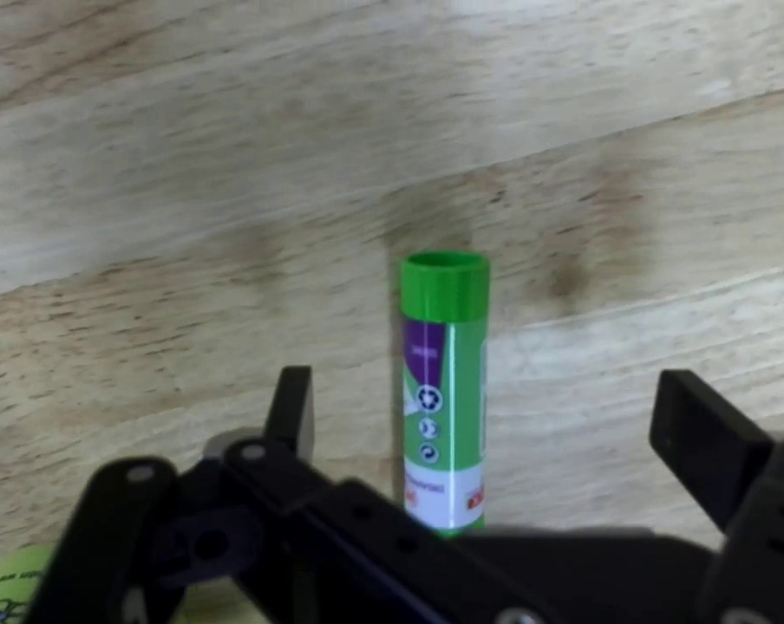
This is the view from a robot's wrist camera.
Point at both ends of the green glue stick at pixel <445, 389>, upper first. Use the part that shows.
<450, 251> and <440, 534>
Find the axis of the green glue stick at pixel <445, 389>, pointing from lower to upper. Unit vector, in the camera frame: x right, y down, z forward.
[0.01, -0.96, -0.27]
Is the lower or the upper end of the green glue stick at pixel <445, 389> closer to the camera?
The upper end
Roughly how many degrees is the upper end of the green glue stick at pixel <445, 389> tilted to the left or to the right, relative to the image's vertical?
2° to the right
